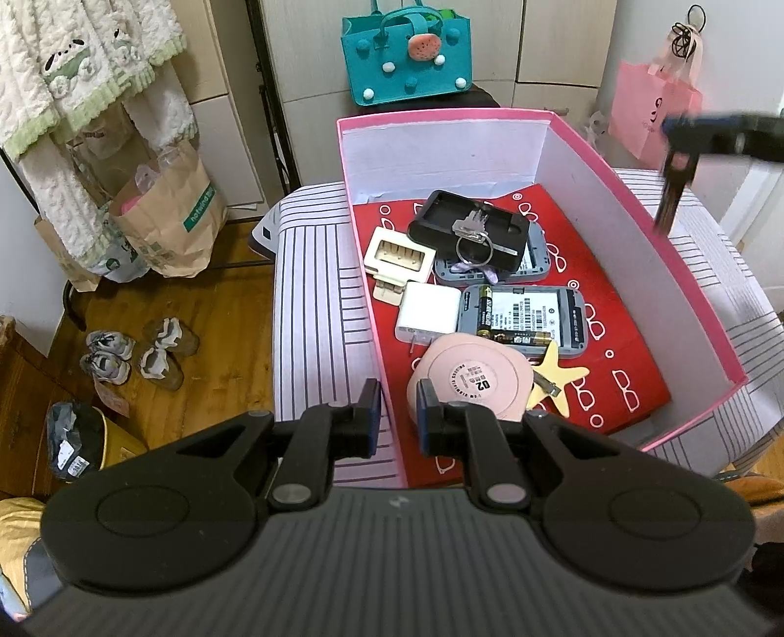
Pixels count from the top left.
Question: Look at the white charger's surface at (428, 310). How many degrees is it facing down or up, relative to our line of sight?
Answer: 31° up

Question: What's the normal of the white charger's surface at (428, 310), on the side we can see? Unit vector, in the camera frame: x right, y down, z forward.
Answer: (-0.08, -0.50, -0.86)

